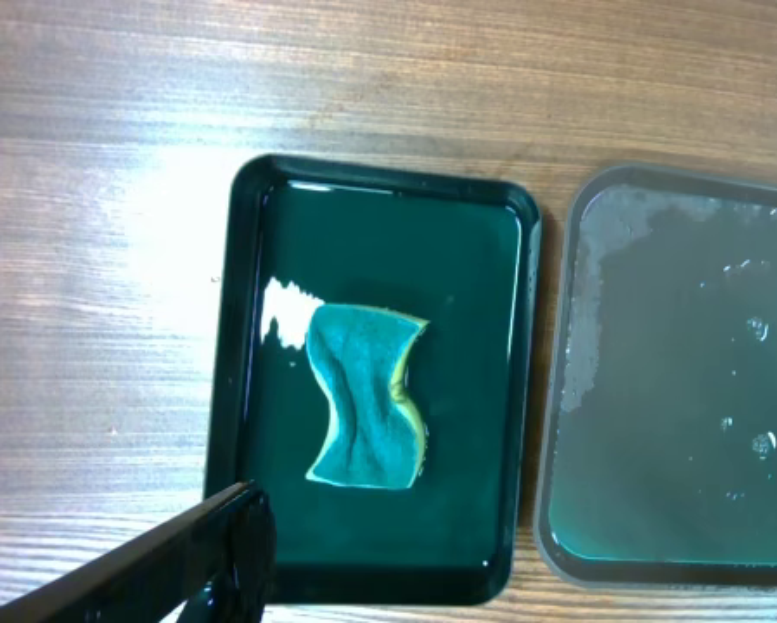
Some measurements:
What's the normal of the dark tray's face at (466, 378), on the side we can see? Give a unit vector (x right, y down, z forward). [-0.12, 0.00, -0.99]
